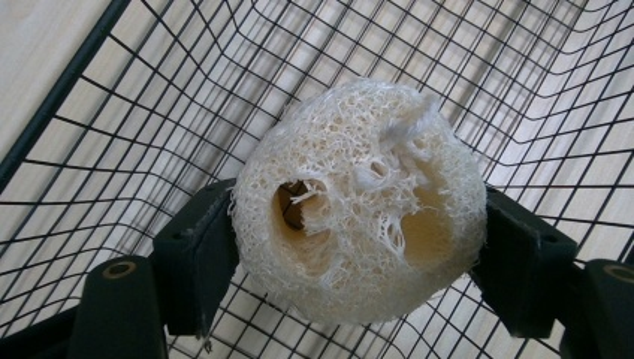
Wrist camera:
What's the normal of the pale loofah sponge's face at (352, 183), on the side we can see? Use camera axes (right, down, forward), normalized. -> x=-0.08, y=0.15, z=-0.99
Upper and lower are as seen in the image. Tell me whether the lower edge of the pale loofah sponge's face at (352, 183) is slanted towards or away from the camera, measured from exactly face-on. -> away
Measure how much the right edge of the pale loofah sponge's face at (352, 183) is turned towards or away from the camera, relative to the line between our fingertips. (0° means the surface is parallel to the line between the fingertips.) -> 5 degrees towards
